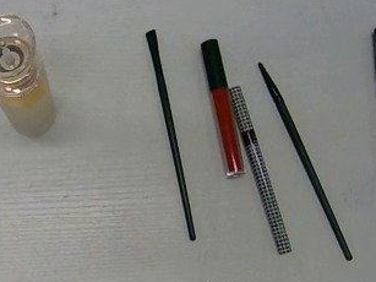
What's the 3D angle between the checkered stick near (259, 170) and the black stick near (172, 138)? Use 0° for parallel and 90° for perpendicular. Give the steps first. Ends: upper (233, 87); lower (284, 253)
Axis, lower to upper (right, down, forward): x=-0.30, y=-0.94, z=0.19
Other ends: upper (150, 30); lower (193, 241)
Other axis, lower to upper: x=-0.21, y=-0.95, z=0.22
Result: 5°
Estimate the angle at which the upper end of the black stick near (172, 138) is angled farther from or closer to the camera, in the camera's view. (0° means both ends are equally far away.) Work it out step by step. Ends: upper (150, 30); lower (193, 241)
Axis, lower to upper (right, down, forward): x=-0.21, y=-0.95, z=0.22
Result: Farther from the camera by 14°
